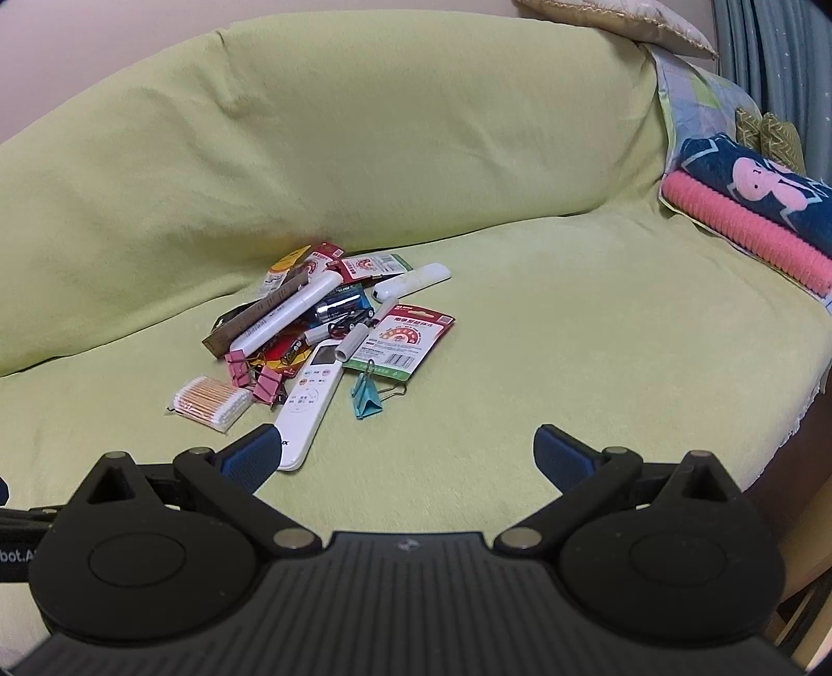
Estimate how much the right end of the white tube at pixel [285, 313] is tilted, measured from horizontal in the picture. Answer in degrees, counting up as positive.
38
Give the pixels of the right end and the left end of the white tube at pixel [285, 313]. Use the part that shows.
[338, 272] and [233, 356]
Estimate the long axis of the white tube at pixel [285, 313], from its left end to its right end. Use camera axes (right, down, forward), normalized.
(0.71, -0.62, 0.32)
